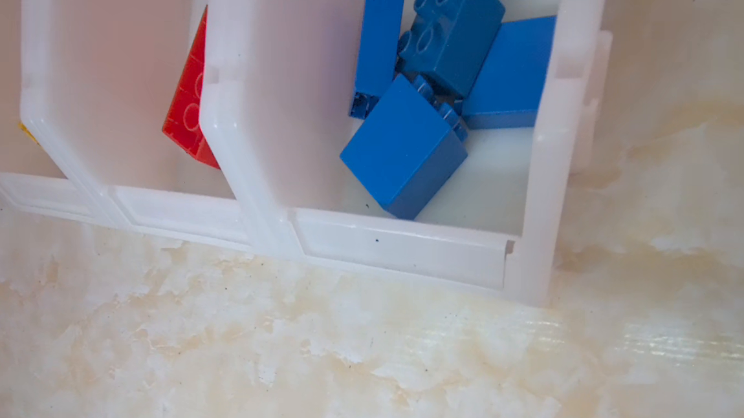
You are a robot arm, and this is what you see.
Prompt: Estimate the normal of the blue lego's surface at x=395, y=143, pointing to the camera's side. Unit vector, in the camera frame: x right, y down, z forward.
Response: x=-0.41, y=-0.21, z=-0.89

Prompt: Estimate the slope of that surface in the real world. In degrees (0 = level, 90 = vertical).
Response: 1°

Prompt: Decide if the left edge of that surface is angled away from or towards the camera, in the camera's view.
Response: away from the camera

